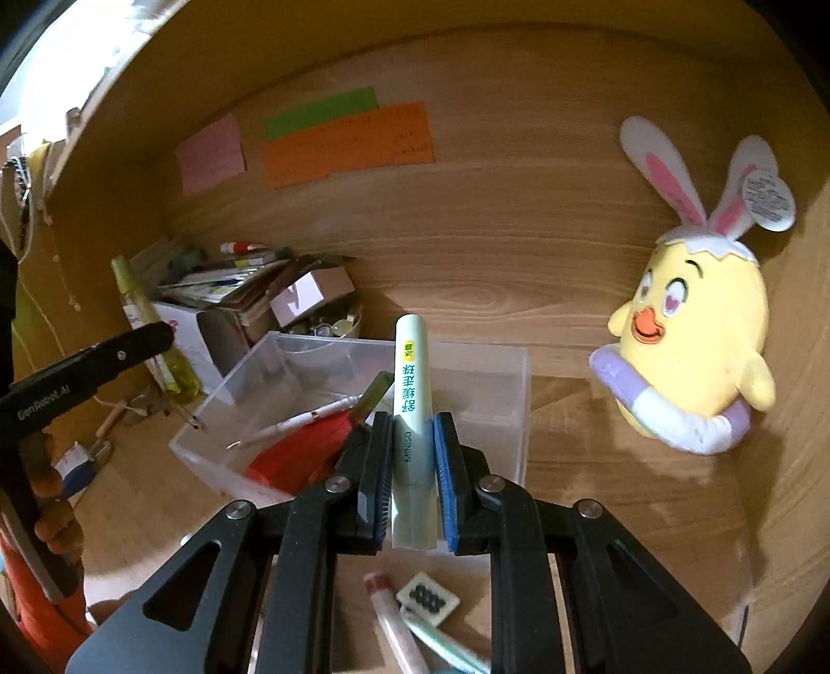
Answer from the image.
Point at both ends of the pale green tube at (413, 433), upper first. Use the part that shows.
(412, 314) and (415, 550)
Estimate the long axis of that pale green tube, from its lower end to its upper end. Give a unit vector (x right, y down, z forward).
x=-0.02, y=-0.74, z=0.67
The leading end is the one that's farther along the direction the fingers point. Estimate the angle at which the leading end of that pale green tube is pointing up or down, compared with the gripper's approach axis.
34° up
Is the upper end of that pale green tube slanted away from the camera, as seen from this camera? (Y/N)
Y
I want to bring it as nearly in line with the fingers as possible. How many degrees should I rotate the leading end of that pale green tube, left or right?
0°
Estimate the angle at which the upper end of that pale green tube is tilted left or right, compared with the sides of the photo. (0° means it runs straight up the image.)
1° left
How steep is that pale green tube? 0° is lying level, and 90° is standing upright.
13°
